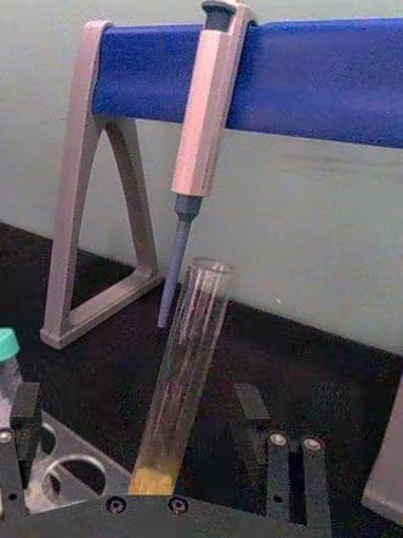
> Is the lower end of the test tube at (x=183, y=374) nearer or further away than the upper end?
further away
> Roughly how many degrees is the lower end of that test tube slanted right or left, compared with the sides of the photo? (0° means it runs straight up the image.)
15° left
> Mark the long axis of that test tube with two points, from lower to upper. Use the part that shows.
(x=149, y=500) and (x=213, y=259)
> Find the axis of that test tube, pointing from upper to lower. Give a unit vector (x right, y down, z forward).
(-0.24, 0.94, 0.22)
